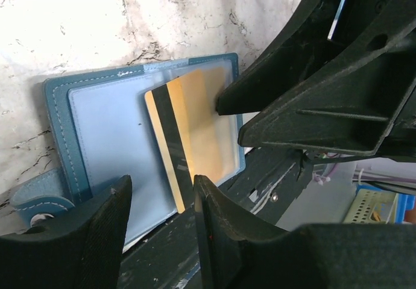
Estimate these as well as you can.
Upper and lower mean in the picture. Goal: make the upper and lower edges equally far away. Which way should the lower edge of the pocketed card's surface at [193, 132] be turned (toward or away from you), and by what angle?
turn it 6° toward me
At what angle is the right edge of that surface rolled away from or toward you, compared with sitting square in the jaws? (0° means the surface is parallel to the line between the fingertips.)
43° away
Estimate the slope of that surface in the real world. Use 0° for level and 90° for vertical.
3°
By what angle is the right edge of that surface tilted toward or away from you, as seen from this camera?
48° away
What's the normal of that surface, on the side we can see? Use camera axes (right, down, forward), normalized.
(0.77, 0.11, -0.62)
